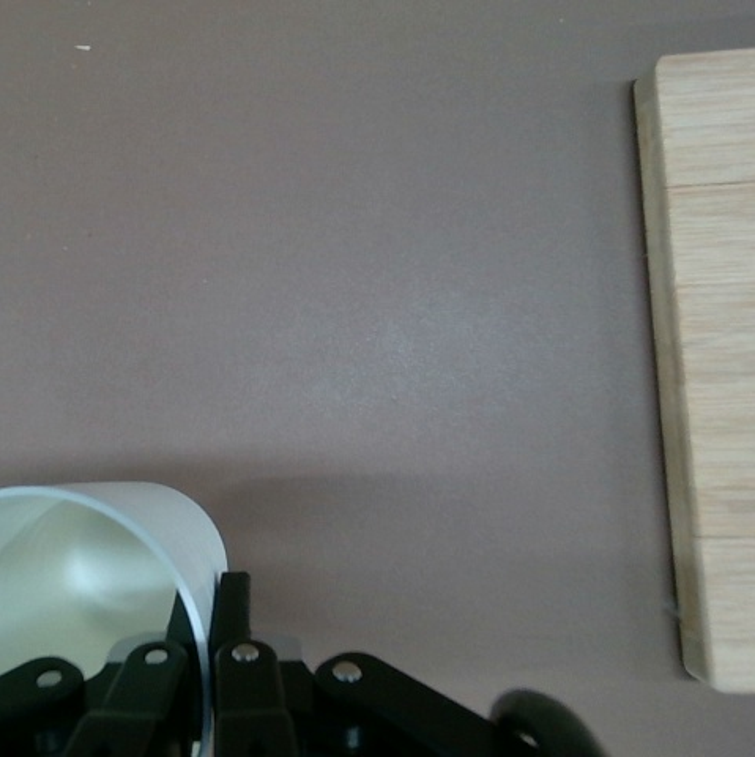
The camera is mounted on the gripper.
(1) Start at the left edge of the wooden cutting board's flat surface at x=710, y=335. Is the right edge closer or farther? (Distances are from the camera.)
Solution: Farther
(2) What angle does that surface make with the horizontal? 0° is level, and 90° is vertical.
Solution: 2°
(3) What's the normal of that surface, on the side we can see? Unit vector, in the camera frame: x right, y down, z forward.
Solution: x=0.12, y=-0.07, z=-0.99
